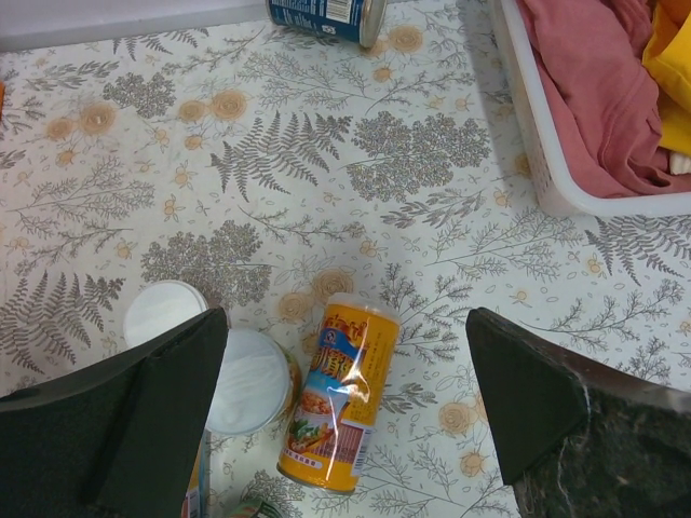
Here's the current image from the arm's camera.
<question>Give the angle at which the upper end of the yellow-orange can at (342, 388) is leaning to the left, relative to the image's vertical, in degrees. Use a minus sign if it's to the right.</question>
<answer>-16</answer>
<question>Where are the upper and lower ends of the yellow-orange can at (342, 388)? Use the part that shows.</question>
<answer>(368, 299) and (314, 487)</answer>
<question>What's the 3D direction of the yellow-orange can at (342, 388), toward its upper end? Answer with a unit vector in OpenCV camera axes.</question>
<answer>[0.28, -0.92, 0.26]</answer>
